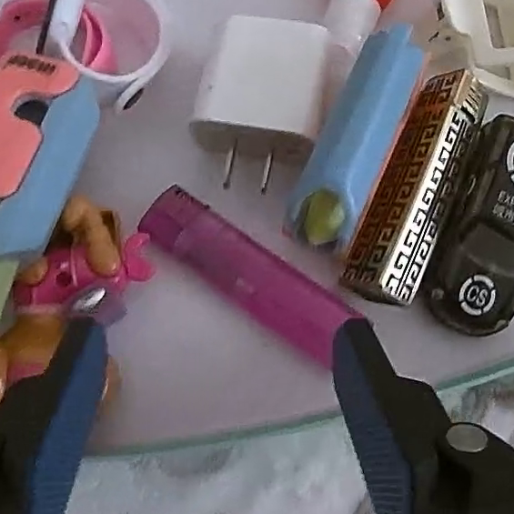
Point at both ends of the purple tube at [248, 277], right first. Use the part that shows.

[346, 347] and [151, 204]

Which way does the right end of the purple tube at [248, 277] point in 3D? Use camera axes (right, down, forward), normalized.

x=0.80, y=0.58, z=-0.15

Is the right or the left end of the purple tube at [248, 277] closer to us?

The right end

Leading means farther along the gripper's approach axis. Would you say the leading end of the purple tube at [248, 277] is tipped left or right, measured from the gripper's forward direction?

Left

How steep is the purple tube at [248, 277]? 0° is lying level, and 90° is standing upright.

2 deg

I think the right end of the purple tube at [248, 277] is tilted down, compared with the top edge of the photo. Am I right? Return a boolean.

True

